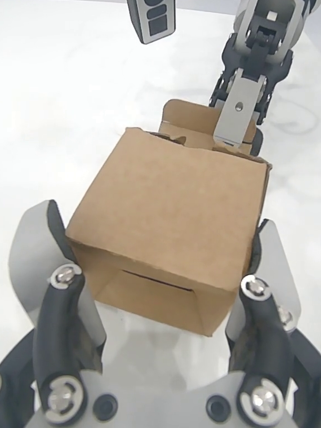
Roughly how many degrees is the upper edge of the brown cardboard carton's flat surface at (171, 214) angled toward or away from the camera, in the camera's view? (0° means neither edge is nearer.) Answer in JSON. {"direction": "away", "degrees": 35}
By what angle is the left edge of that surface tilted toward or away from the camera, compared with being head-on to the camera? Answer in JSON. {"direction": "toward", "degrees": 6}
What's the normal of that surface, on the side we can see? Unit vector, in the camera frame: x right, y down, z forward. (0.06, -0.57, -0.82)
